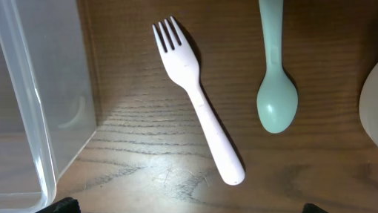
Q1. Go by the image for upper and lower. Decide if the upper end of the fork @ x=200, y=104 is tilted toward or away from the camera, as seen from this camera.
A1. toward the camera

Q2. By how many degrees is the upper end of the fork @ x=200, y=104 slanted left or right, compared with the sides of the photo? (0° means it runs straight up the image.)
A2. 24° left

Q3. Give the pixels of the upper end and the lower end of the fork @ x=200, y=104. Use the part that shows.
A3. x=162, y=20 and x=236, y=184

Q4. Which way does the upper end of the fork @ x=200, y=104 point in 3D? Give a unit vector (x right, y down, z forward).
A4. (-0.42, -0.87, -0.27)

